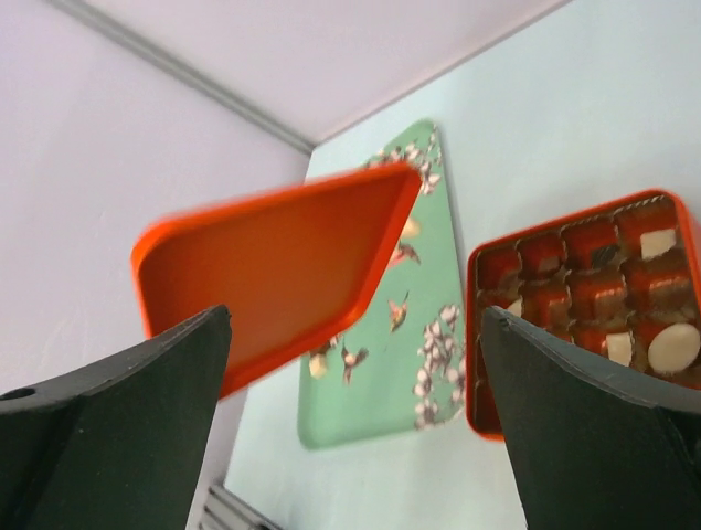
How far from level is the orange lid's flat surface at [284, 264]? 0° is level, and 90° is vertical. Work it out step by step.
Normal (right, down, forward): [0.58, 0.69, -0.43]
Up: [-0.76, -0.35, -0.55]
Result: 64 deg.
